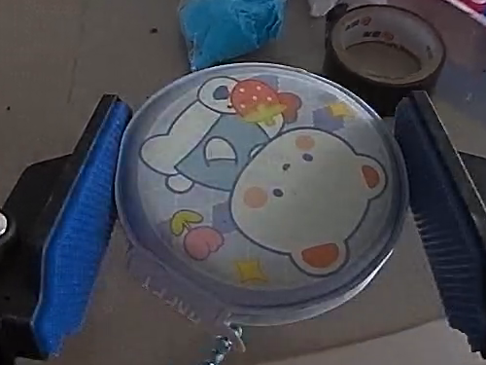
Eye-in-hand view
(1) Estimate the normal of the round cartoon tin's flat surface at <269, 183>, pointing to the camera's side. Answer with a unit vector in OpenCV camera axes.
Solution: [0.01, -0.47, -0.88]
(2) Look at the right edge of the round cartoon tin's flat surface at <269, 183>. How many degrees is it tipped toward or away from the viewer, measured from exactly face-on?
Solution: 3° away
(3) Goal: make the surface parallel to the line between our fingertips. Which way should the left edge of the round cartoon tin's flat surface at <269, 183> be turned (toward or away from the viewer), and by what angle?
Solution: Turn it 2° away from the viewer
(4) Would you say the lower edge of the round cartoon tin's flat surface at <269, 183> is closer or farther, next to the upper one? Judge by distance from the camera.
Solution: Closer
